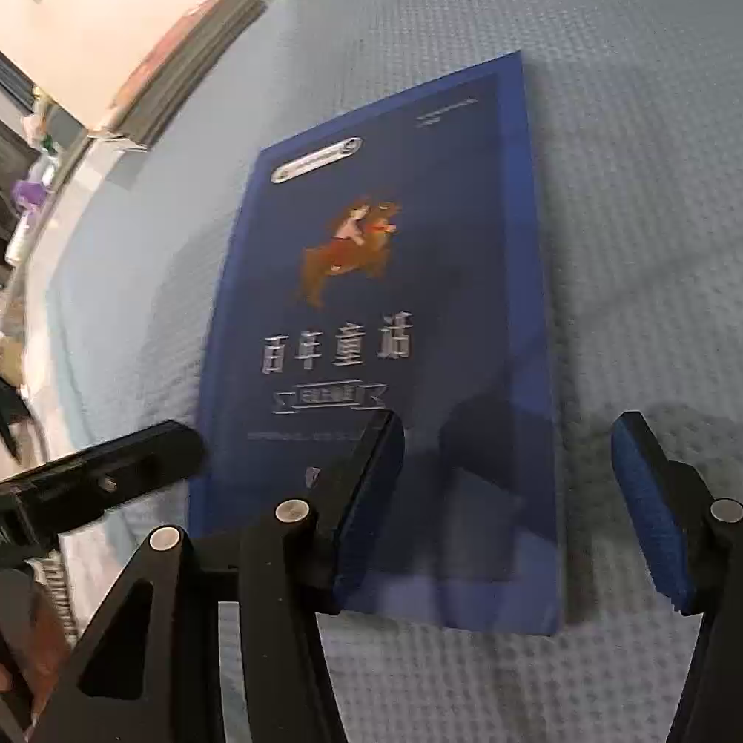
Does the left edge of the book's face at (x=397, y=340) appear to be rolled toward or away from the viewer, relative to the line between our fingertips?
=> away from the viewer
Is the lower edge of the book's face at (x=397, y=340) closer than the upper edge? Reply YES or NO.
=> YES
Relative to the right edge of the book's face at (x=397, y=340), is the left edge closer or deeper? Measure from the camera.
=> deeper
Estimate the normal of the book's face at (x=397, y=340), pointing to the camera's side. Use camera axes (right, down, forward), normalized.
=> x=-0.55, y=-0.28, z=-0.78
